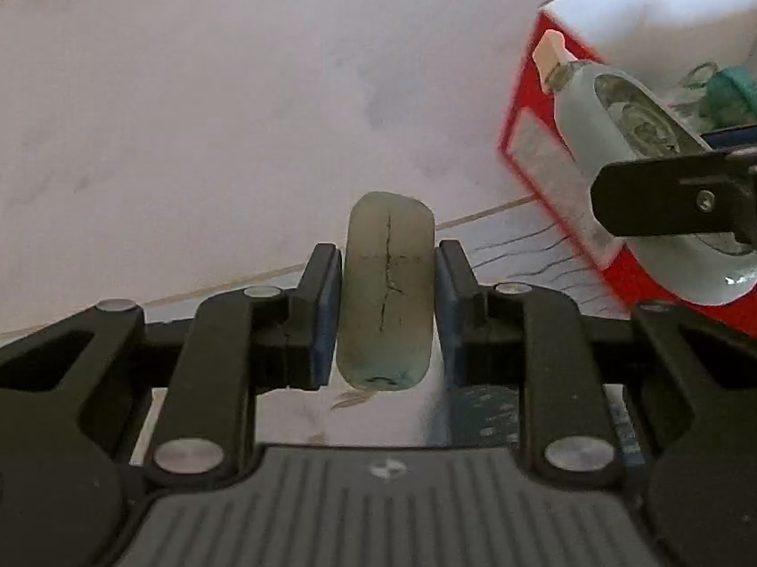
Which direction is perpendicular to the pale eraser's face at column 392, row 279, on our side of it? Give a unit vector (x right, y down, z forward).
x=0.10, y=-0.47, z=-0.88
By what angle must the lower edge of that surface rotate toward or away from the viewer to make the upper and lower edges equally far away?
turn it 28° away from the viewer
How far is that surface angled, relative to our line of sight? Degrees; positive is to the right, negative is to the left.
8
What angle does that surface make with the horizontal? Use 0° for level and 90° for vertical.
5°
